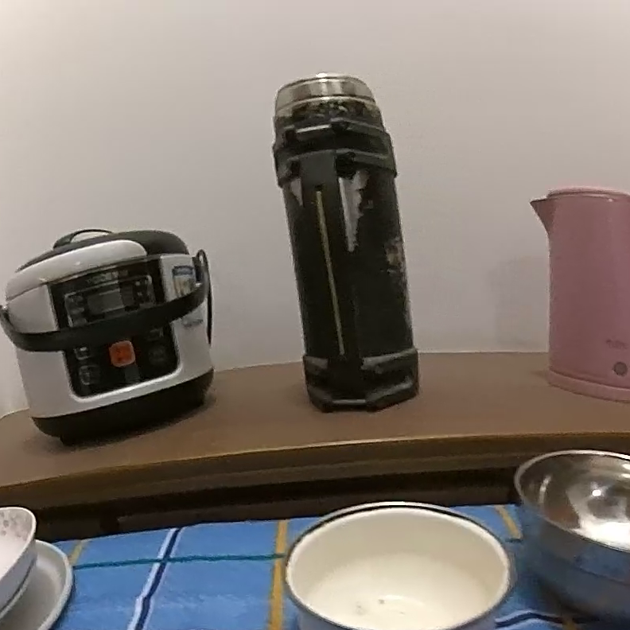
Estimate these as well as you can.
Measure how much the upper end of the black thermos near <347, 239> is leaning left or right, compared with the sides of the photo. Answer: 10 degrees left.
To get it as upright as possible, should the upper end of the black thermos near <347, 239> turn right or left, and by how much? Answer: Turn it 3 degrees right.
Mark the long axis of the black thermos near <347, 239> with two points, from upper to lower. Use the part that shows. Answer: <312, 75> and <371, 411>
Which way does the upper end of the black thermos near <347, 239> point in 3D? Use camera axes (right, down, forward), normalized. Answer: [-0.15, -0.99, -0.08]
